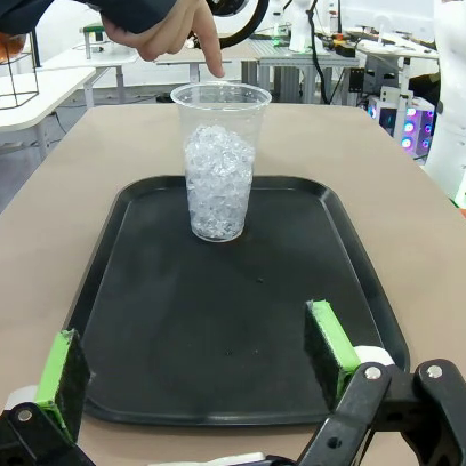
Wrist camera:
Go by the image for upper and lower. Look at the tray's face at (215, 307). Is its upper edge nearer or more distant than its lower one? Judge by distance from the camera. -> More distant
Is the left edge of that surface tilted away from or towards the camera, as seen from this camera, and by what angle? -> 0 degrees
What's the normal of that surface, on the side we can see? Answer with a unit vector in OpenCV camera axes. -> [0.02, -0.82, -0.57]
